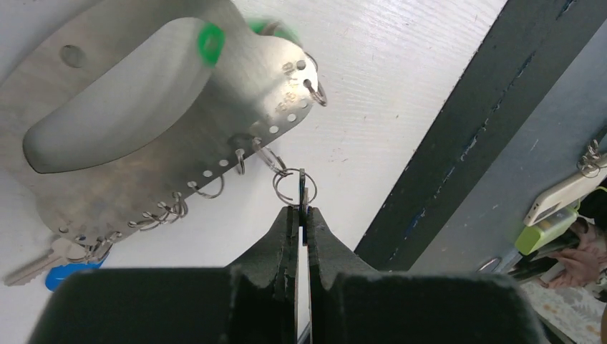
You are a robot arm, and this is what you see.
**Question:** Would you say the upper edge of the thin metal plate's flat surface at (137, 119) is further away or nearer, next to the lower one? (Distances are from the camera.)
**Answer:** nearer

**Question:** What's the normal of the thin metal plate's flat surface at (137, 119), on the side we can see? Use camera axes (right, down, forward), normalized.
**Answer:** (0.30, 0.58, -0.75)

